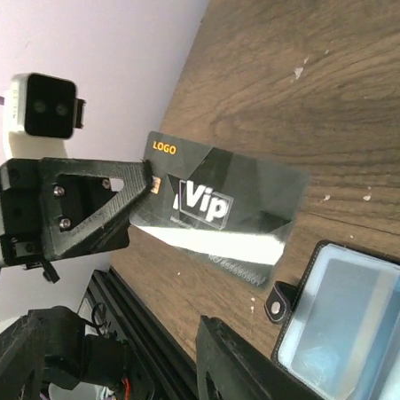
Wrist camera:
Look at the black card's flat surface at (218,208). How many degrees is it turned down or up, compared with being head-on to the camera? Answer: 2° down.
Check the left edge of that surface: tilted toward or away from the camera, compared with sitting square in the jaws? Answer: Away.
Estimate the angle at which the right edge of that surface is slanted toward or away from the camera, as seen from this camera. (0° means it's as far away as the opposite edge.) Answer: 32° toward.
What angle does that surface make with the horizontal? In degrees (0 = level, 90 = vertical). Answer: 31°.
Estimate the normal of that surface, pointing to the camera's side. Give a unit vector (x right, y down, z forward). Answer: x=-0.57, y=0.02, z=-0.82
